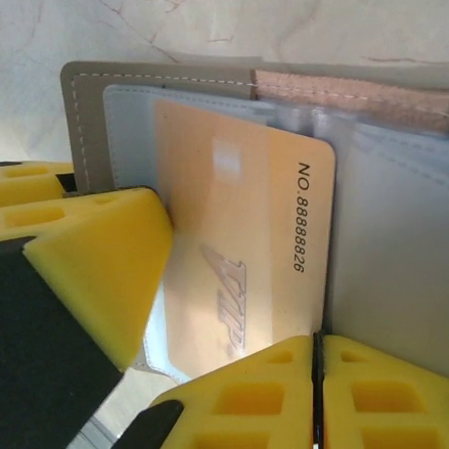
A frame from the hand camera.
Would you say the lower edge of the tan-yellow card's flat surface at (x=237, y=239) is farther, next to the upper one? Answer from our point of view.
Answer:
yes
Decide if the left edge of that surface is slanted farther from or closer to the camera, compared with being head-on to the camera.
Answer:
farther
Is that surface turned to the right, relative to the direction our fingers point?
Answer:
no
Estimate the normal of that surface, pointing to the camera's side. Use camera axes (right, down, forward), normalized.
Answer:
x=-0.72, y=0.31, z=-0.63
